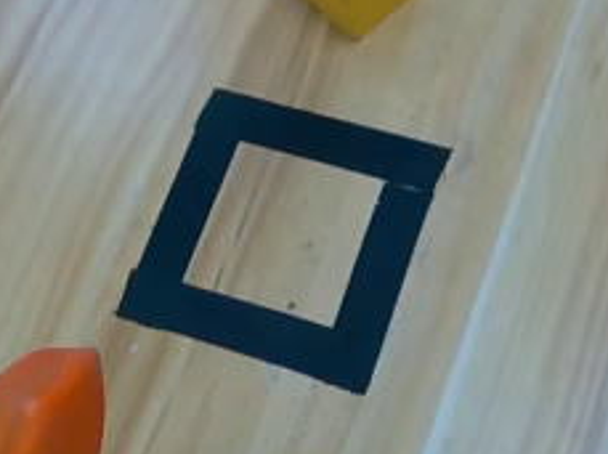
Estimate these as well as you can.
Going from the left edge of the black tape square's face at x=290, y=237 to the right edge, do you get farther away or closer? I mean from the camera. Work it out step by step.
Normal (right, down, forward): x=-0.20, y=-0.39, z=-0.90
Result: Closer.
